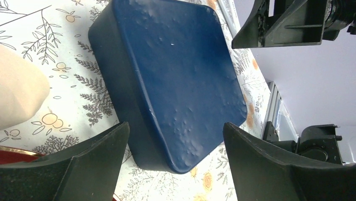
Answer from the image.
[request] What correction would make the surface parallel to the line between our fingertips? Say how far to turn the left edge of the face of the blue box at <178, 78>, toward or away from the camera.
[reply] turn it 43° away from the camera
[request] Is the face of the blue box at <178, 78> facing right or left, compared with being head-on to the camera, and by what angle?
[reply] 45° right
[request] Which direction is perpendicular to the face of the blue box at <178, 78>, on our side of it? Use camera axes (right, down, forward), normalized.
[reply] (0.68, -0.21, -0.71)
